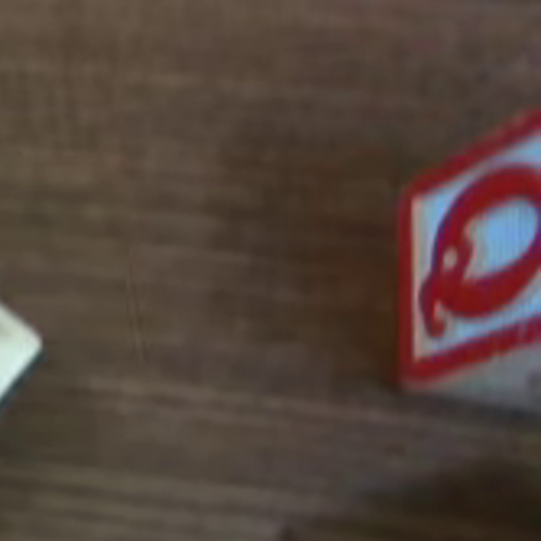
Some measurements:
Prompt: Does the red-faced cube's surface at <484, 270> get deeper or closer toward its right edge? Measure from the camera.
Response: Closer.

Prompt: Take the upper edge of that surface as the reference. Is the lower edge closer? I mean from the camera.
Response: Yep.

